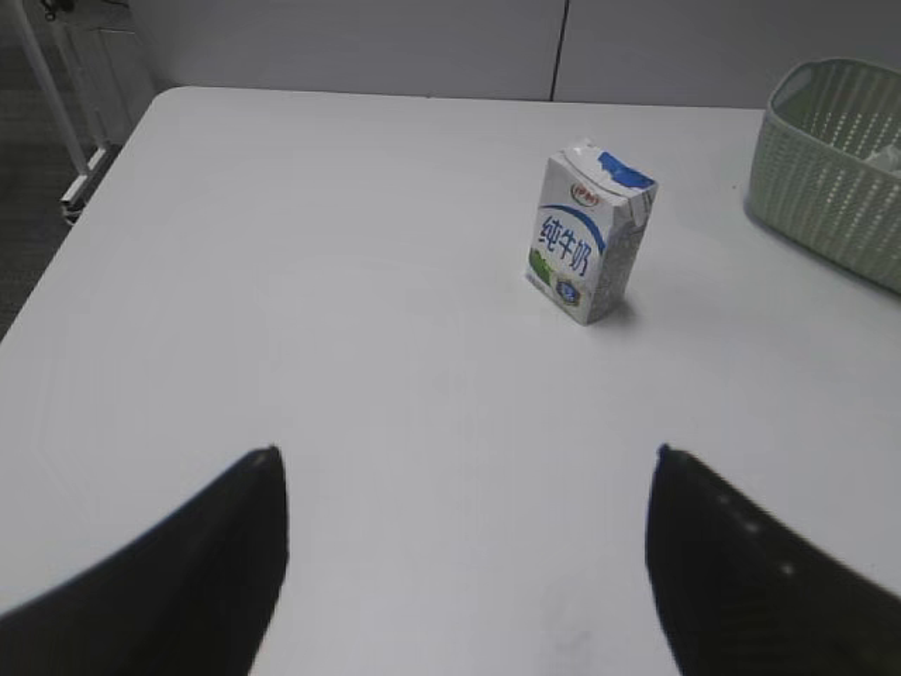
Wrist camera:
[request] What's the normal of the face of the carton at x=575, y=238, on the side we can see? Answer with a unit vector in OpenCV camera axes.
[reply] x=-0.80, y=0.36, z=-0.48
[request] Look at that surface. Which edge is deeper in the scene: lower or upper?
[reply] The lower edge
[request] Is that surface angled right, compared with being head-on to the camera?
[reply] No
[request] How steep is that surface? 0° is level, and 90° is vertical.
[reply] 86 degrees
